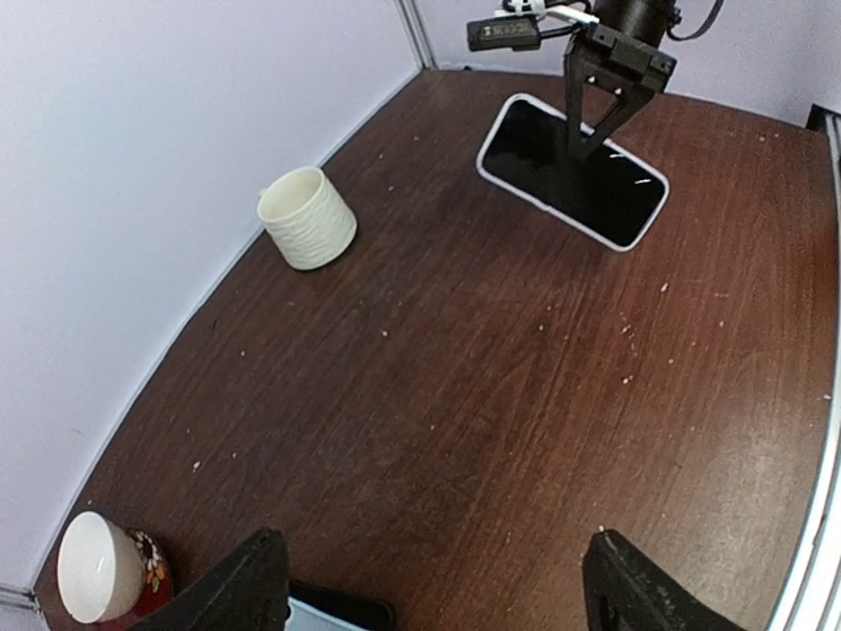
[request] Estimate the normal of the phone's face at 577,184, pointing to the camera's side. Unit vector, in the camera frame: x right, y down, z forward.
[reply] [-0.16, 0.37, -0.92]
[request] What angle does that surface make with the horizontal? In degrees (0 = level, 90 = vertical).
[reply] 56°
